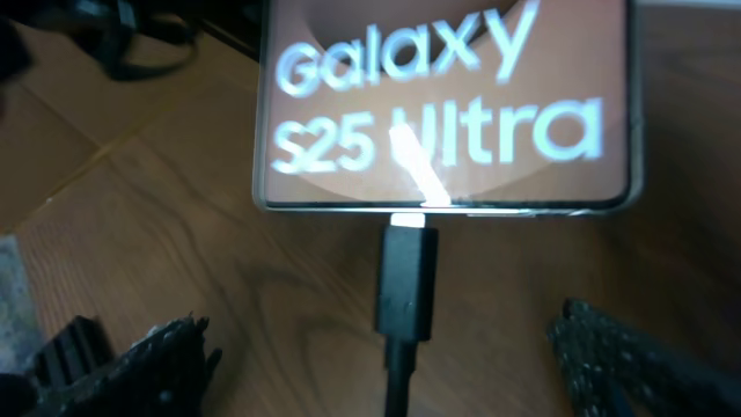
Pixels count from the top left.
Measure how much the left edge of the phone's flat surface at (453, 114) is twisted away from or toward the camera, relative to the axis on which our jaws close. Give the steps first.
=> Normal (right, down, forward): x=-0.43, y=-0.07, z=-0.90
Line between the fingertips: x=1.00, y=0.01, z=0.00
Result: 26 deg away
